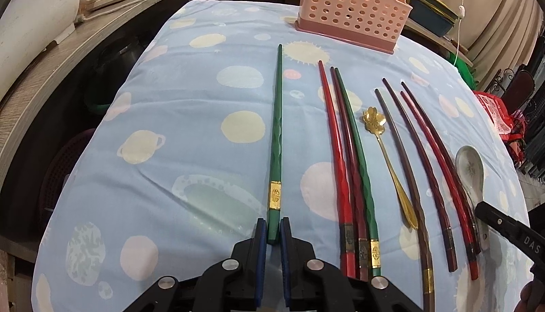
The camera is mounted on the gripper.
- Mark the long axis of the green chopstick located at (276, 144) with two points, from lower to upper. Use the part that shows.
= (272, 244) and (280, 44)
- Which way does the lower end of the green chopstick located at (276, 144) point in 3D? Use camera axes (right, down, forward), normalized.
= [-0.04, 0.82, -0.57]
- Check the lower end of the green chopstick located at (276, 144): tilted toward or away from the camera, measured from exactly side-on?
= toward the camera
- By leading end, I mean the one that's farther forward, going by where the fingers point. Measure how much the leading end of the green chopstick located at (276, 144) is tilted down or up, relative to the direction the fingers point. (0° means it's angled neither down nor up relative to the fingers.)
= up by 44°
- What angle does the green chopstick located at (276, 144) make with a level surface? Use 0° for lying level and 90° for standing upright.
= 1°
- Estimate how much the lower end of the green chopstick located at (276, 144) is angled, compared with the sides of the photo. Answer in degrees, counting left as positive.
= 2
